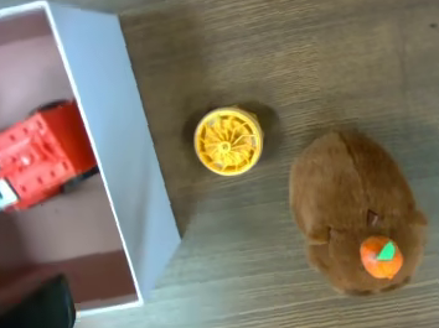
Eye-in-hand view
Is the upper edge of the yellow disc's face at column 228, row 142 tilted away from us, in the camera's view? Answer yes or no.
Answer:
No
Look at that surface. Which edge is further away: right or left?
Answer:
Left
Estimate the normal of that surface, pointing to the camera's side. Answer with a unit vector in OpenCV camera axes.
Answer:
x=-0.19, y=0.25, z=-0.95
